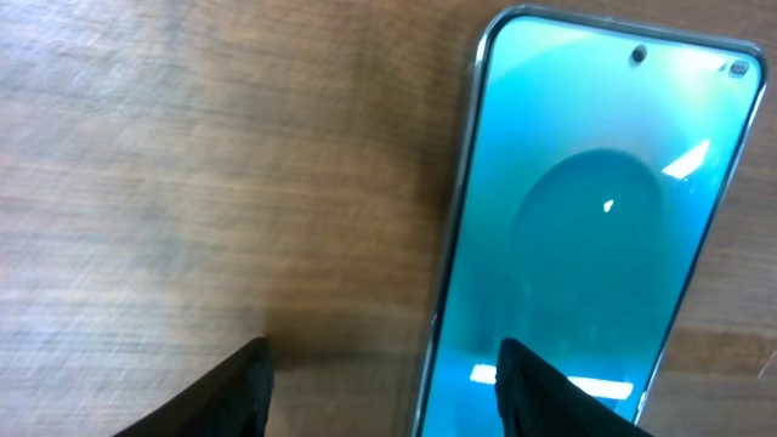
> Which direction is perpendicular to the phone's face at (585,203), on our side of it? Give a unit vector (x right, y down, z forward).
(0.12, 0.31, -0.94)
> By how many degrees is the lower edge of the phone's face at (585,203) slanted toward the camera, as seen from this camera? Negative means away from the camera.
-19
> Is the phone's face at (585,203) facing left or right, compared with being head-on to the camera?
Right
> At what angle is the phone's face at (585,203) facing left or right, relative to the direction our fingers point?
Right by 7 degrees
